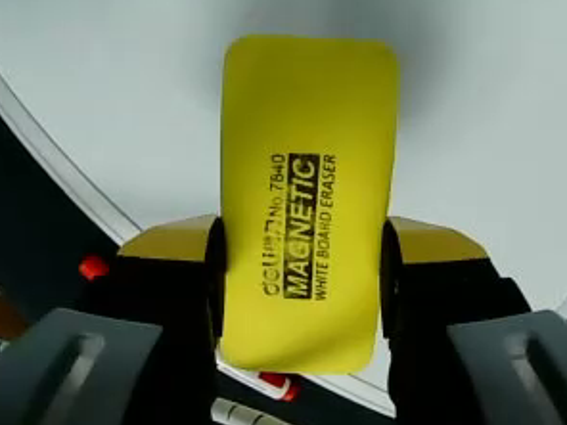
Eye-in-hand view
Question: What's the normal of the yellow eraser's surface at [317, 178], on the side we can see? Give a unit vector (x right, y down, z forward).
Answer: (-0.02, 0.21, -0.98)

